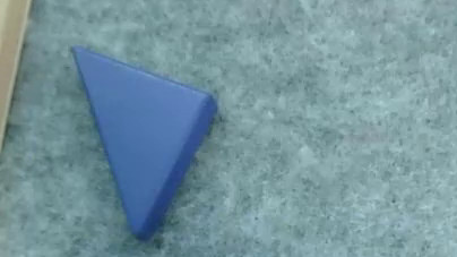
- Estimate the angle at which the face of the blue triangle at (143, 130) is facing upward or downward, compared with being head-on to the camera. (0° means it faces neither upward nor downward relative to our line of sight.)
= 24° up
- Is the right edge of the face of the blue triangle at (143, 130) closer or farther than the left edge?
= closer
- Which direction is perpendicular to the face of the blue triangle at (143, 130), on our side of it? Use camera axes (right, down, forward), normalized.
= x=-0.29, y=-0.37, z=-0.88
